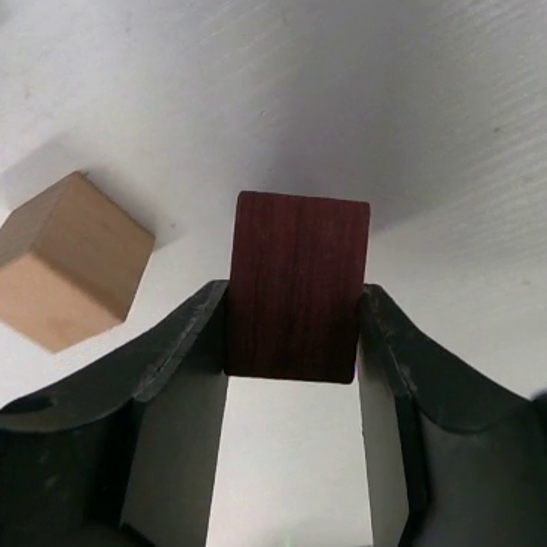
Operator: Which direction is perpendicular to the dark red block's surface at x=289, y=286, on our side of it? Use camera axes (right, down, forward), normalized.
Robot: (-0.09, 0.07, -0.99)
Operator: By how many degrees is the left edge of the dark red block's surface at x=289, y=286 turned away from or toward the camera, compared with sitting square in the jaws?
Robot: Away from the camera by 1 degree
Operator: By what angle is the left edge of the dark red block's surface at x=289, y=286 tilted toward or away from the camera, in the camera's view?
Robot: Away from the camera by 4 degrees
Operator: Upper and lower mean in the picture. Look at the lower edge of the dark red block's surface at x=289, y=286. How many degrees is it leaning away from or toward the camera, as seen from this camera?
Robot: Away from the camera by 6 degrees
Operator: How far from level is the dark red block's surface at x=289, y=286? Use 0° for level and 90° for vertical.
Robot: 44 degrees
